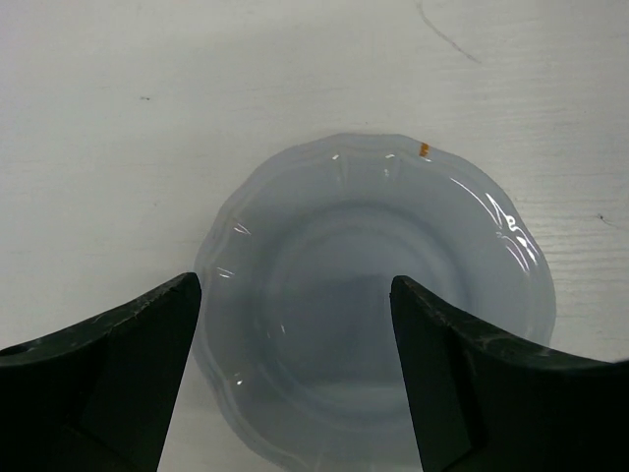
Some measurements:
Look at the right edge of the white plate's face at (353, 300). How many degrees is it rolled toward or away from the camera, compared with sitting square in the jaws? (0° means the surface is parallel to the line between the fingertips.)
toward by 12 degrees
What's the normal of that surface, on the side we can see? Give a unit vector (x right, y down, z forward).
x=-0.20, y=-0.05, z=-0.98
